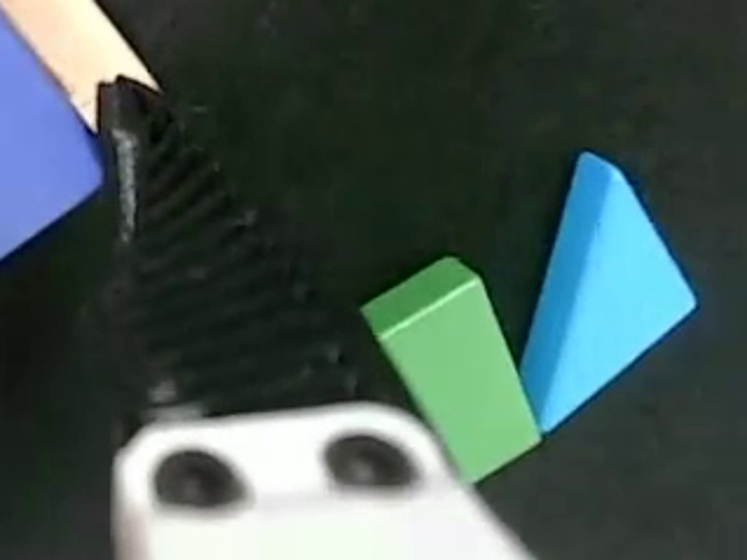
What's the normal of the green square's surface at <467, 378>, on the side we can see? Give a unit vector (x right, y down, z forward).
x=0.50, y=0.41, z=-0.76
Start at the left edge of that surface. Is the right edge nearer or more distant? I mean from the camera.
more distant
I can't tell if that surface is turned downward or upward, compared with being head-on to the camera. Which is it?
down
